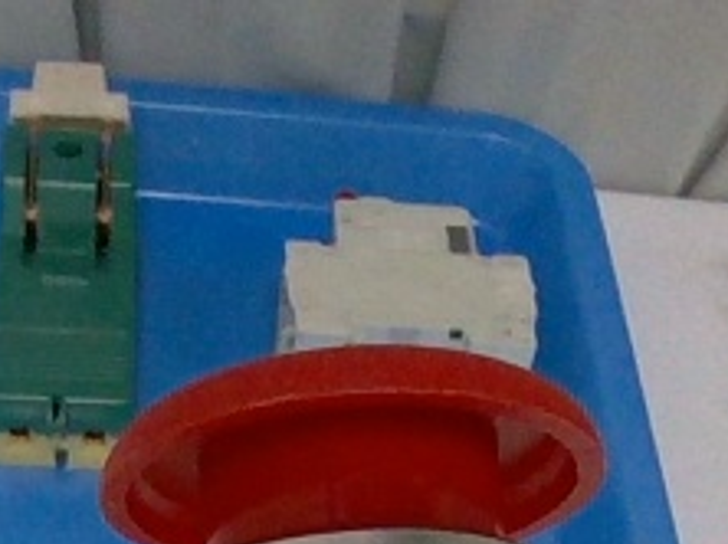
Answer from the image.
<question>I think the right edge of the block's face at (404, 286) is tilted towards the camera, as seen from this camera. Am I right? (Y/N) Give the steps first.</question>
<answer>Normal (right, down, forward): (0.16, -0.77, -0.62)
Result: N</answer>
